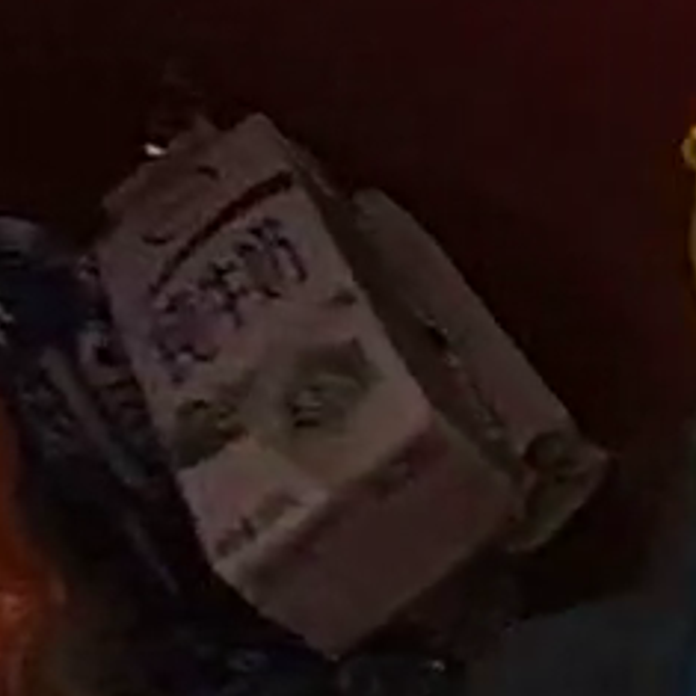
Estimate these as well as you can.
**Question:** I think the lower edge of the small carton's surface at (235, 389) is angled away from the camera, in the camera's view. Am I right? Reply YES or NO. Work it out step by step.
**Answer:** Normal (right, down, forward): [-0.54, -0.53, -0.66]
Result: NO

